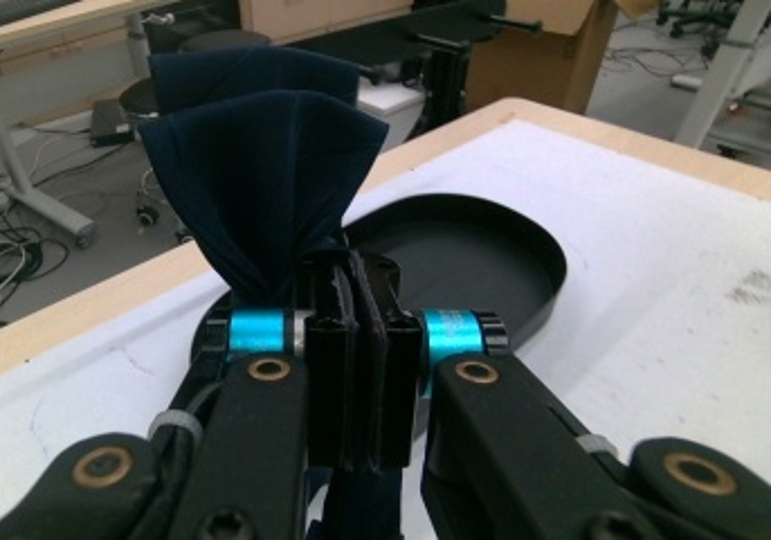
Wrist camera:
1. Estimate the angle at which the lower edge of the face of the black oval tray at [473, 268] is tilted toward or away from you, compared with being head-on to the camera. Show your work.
Normal (right, down, forward): [0.06, -0.75, -0.66]
Result: toward by 50 deg
